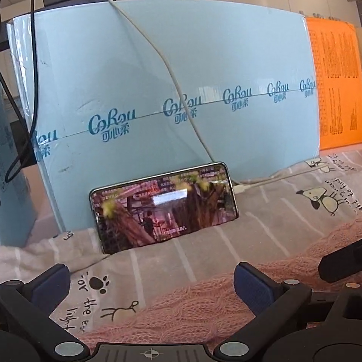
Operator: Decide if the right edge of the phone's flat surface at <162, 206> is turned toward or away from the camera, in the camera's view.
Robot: Away
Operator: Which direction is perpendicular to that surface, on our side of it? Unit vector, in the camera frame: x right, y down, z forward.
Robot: [0.27, -0.19, -0.94]
